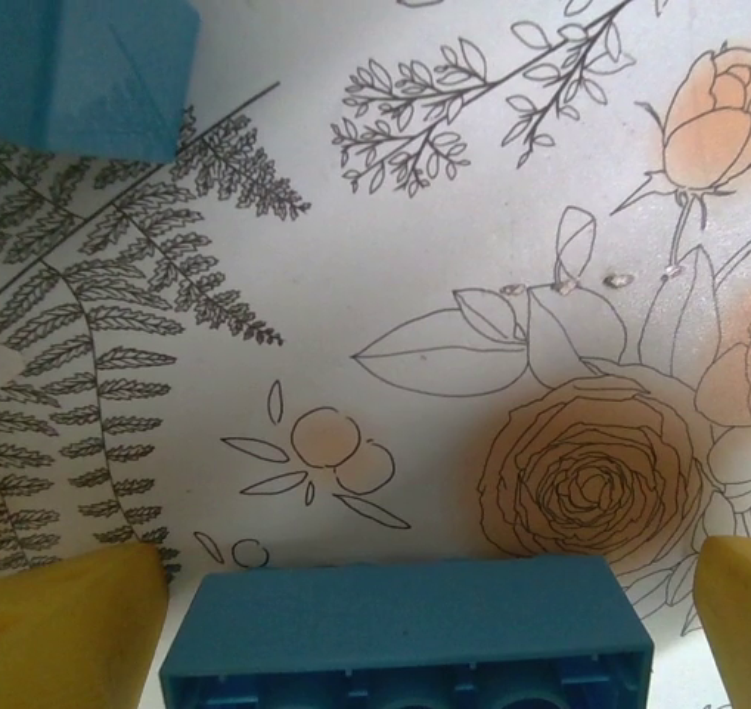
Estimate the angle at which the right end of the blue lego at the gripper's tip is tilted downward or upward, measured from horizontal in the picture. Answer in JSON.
{"direction": "up", "degrees": 1}
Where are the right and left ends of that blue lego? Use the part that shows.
x=649, y=627 and x=165, y=638
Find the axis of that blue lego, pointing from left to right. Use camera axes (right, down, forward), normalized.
x=1.00, y=0.00, z=-0.03
